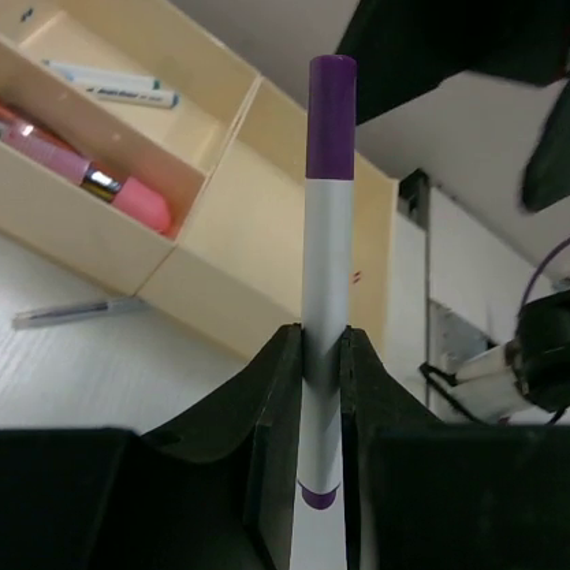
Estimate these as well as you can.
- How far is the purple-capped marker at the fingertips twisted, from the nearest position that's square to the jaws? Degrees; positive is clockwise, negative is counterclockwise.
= 5
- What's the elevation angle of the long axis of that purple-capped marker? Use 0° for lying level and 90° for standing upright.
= 35 deg
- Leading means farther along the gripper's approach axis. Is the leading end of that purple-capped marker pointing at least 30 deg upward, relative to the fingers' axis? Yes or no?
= yes
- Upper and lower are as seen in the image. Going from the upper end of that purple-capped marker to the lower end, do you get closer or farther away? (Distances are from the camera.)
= farther away
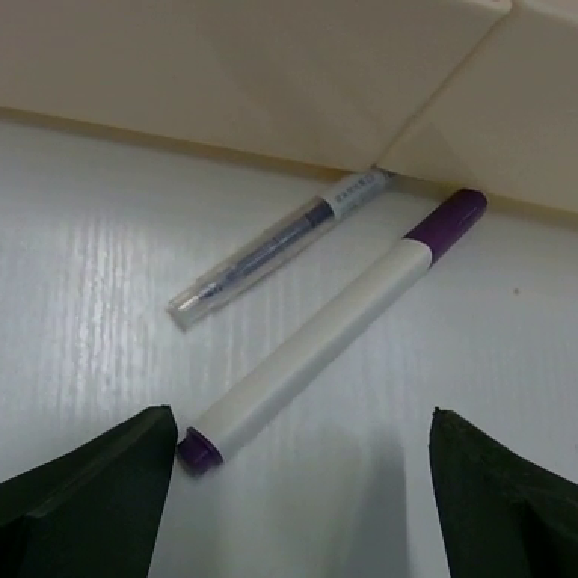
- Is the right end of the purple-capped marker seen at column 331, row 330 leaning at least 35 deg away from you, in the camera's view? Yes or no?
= no
